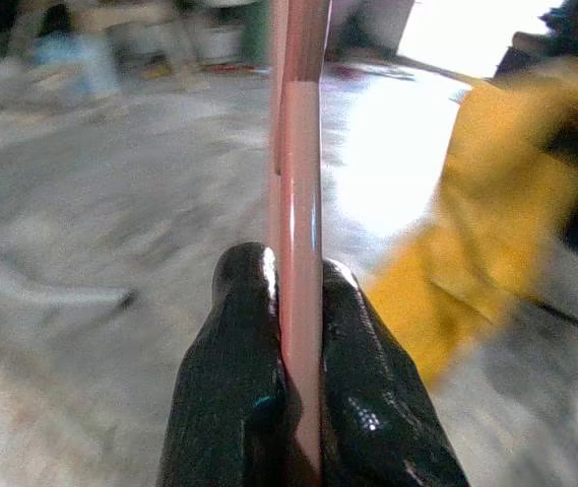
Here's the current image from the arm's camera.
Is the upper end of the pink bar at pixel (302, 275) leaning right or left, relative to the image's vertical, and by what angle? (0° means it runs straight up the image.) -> left by 1 deg
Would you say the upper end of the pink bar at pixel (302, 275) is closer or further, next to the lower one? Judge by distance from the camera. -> further
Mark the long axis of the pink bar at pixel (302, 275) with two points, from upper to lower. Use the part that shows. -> (297, 81) and (306, 485)
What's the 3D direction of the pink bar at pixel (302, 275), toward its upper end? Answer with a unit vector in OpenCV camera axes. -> x=-0.01, y=-0.95, z=0.32
